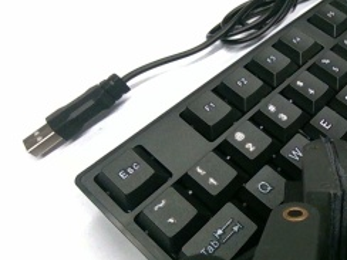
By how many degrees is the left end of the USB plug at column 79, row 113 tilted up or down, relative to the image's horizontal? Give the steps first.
Ends: left column 30, row 151; right column 122, row 80
Result: 38 degrees down

